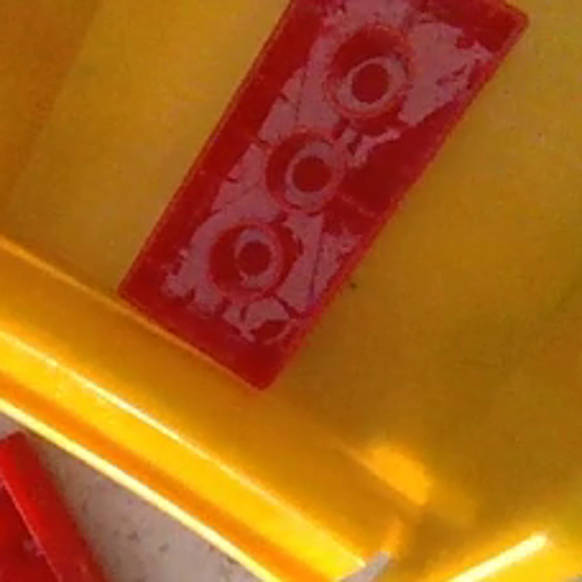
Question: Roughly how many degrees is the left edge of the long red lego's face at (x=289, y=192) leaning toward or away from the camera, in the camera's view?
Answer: 7 degrees away

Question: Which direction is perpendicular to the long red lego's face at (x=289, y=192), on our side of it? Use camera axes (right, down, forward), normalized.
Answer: x=-0.11, y=0.11, z=-0.99

